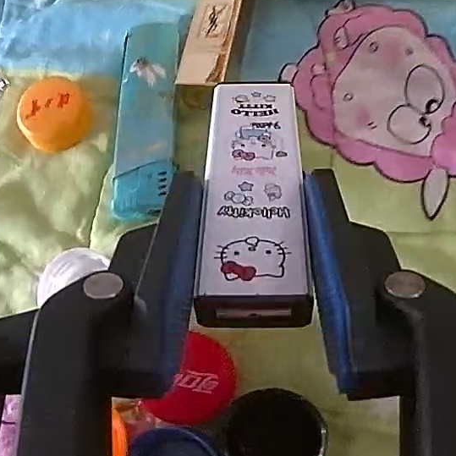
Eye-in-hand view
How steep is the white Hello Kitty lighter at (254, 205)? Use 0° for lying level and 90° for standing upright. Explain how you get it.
Ends: lower (252, 327); upper (255, 83)
Axis, upper to lower (right, down, forward): [-0.05, 0.80, -0.60]
Up: [-0.19, -0.32, -0.93]
Result: 18°
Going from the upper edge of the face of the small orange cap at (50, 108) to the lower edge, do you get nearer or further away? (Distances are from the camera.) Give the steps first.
Normal (right, down, forward): [-0.13, -0.28, -0.95]
Result: nearer
